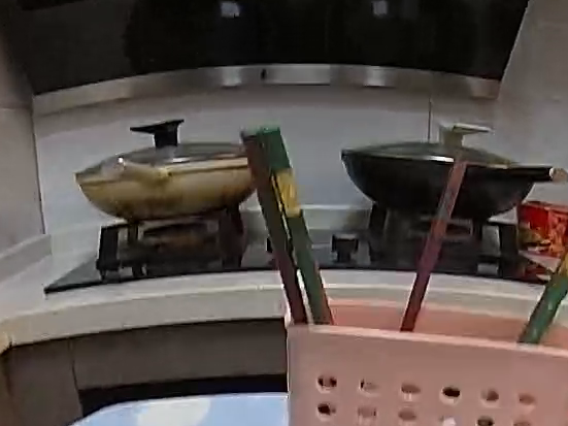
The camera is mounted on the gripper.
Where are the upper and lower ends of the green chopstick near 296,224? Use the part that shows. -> 268,125 and 322,324
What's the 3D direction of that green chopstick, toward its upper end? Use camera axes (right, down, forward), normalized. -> [-0.24, -0.91, -0.33]
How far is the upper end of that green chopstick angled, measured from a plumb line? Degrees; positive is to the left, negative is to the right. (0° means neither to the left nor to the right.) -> 14
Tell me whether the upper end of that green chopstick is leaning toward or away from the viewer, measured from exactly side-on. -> Toward the viewer.
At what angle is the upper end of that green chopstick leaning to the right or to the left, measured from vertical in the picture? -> 15° to the left.
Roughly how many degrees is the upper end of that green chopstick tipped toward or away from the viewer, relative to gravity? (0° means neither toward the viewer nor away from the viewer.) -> 15° toward the viewer.
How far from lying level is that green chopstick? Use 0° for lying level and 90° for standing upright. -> 70°.
